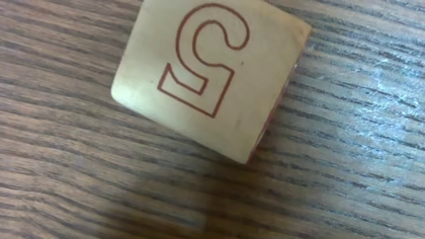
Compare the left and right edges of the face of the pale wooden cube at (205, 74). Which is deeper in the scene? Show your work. Normal (right, down, forward): (-0.21, 0.03, -0.98)
Result: Left.
